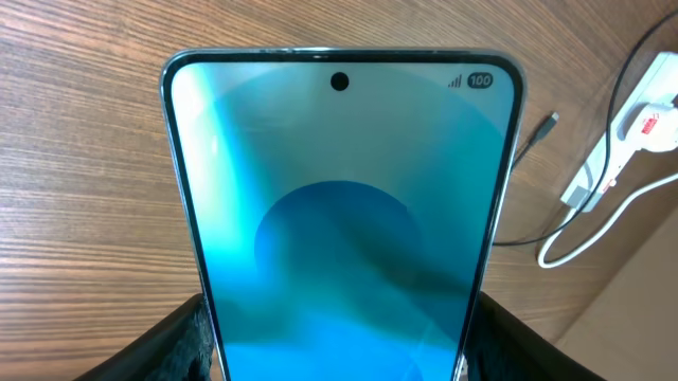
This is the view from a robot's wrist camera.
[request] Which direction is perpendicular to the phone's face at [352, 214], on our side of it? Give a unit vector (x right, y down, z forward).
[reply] (-0.03, 0.40, -0.92)
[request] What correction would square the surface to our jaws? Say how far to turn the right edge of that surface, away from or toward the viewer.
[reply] Turn it away from the viewer by 2 degrees
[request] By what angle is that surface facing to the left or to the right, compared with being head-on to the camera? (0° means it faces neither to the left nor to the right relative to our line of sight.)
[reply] 0 degrees
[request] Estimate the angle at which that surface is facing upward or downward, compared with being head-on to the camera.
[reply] Downward by 27 degrees
